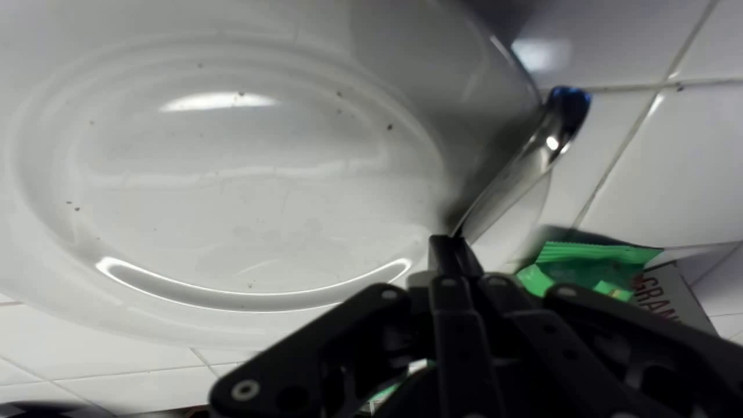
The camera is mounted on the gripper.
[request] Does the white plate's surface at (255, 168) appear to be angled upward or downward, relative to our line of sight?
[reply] Downward.
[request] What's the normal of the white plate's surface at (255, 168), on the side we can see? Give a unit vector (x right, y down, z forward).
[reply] [0.09, 0.77, -0.63]
